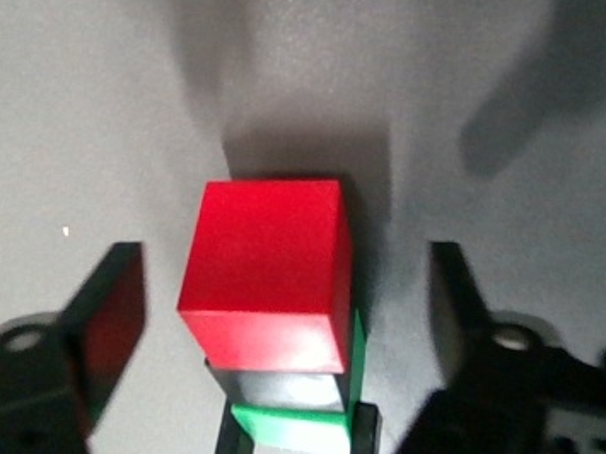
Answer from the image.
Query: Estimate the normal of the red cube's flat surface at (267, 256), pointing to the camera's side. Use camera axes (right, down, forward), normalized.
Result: x=-0.13, y=-0.47, z=-0.87
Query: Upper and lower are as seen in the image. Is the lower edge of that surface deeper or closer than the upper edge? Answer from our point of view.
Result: Closer.
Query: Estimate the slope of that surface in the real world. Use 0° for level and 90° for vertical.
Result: 81 deg.
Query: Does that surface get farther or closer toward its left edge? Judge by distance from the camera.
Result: Farther.
